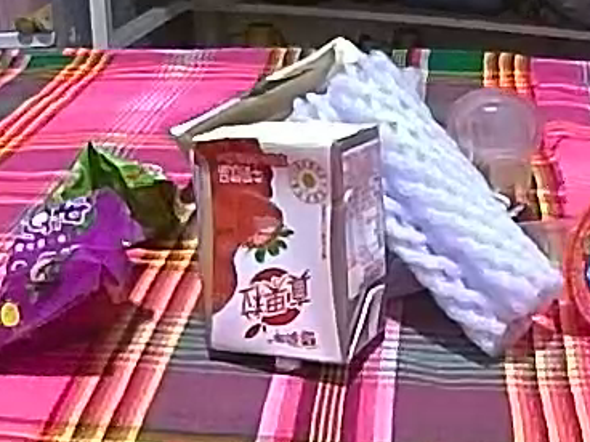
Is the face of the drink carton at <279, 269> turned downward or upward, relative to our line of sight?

down

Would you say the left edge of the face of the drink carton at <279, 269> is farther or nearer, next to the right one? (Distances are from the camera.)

farther

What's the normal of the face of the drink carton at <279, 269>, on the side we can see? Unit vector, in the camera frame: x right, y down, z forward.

(-0.39, 0.16, -0.91)

